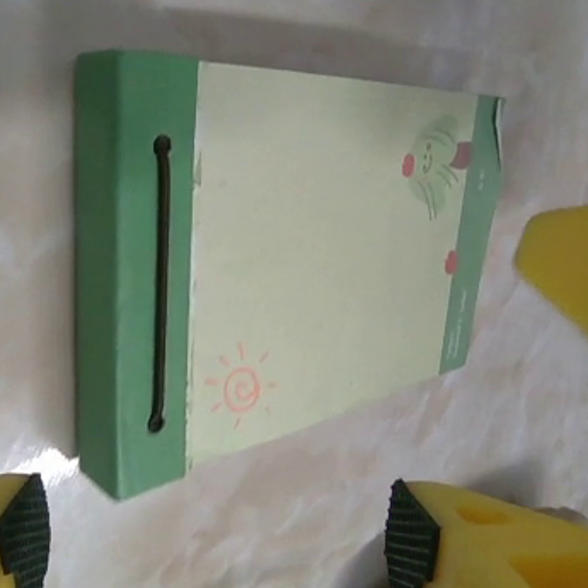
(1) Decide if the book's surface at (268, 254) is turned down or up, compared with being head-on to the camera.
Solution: Down
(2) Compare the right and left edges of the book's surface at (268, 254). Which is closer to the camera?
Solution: Left
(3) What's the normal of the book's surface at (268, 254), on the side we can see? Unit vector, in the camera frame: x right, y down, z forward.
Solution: (0.72, 0.21, -0.65)
